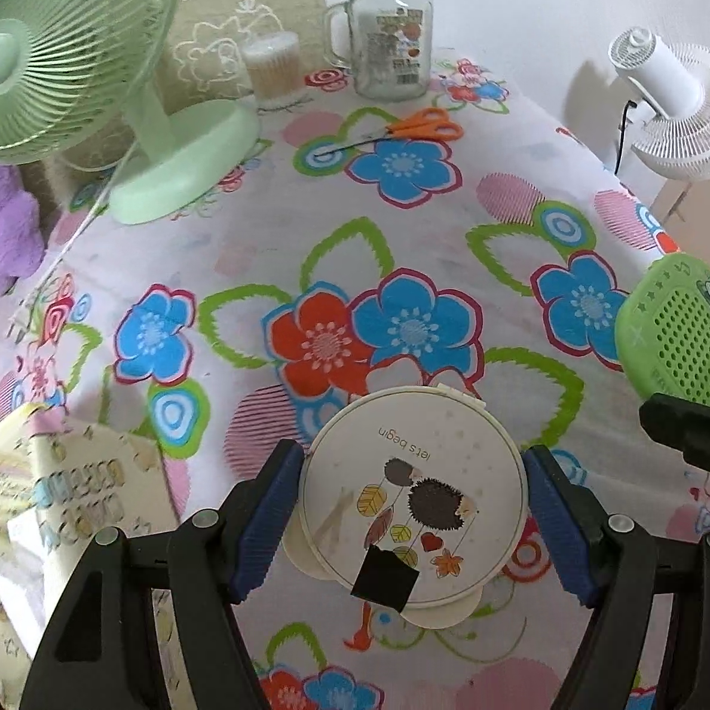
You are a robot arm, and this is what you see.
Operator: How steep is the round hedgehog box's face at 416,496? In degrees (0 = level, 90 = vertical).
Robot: 3 deg.
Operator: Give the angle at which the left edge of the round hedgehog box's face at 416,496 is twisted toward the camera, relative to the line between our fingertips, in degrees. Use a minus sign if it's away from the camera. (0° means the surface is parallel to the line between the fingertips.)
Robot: 0
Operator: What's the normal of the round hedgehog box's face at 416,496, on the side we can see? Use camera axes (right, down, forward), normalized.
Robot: x=-0.13, y=-0.32, z=-0.94
